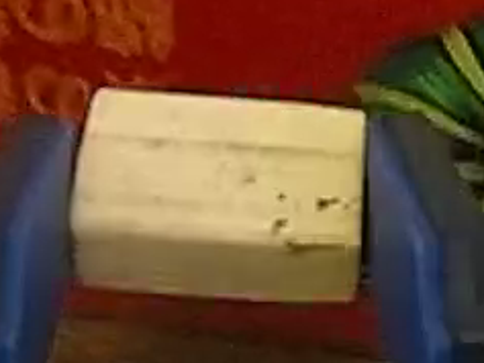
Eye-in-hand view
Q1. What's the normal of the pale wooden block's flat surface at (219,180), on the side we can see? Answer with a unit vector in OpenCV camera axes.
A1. (0.04, -0.62, -0.79)

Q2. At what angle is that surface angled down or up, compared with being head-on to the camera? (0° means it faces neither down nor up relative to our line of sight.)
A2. up by 38°

